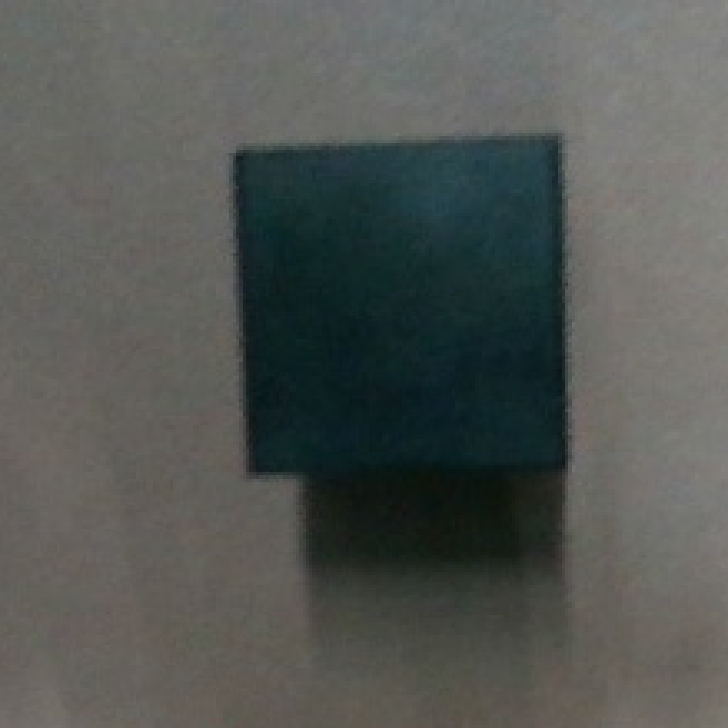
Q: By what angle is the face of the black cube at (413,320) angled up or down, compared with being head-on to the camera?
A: 1° down
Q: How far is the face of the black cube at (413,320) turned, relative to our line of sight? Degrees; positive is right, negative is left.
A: -8
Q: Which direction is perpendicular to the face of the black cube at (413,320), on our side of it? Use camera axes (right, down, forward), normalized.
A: x=-0.19, y=0.05, z=-0.98
